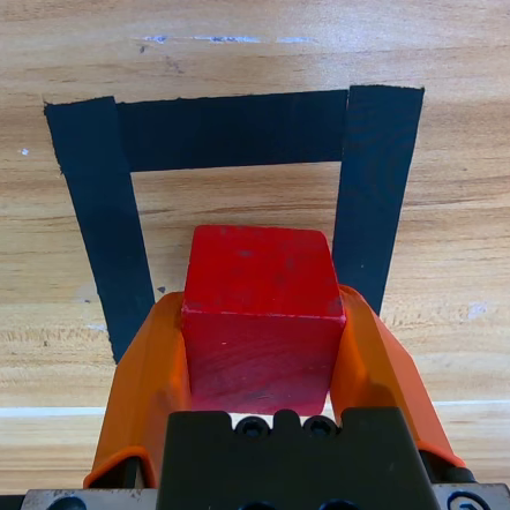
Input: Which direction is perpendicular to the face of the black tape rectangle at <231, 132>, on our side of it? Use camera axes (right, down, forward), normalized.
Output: x=0.03, y=0.55, z=-0.83
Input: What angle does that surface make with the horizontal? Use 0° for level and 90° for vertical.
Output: 0 degrees
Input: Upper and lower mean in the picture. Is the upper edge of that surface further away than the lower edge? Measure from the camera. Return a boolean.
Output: false
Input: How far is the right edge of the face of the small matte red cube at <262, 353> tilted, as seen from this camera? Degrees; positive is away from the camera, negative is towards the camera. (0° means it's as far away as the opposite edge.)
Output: 2
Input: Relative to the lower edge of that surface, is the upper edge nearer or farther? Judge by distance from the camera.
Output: nearer
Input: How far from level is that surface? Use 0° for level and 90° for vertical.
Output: 1 degree
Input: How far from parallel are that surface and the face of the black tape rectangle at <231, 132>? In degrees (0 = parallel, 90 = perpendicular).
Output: 1 degree
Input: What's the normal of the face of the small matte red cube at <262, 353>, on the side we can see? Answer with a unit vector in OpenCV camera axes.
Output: x=0.02, y=0.53, z=-0.85
